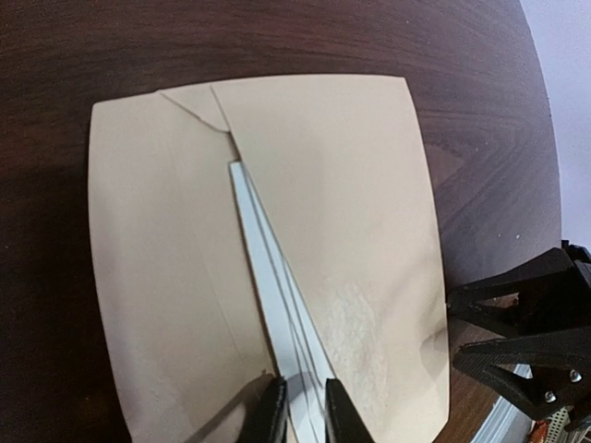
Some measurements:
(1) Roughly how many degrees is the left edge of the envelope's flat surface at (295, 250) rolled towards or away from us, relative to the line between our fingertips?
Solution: Towards us by 36°
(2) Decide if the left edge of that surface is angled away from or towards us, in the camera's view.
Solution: Towards us
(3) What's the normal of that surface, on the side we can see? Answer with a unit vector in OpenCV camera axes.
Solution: x=0.56, y=0.01, z=-0.83
